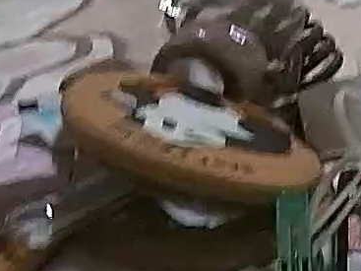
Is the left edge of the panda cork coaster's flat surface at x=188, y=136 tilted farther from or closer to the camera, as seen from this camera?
Closer to the camera
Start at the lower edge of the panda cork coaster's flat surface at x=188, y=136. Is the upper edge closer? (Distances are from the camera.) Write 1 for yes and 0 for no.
0
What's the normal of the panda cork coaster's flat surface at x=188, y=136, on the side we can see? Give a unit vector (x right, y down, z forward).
[0.33, -0.88, -0.34]
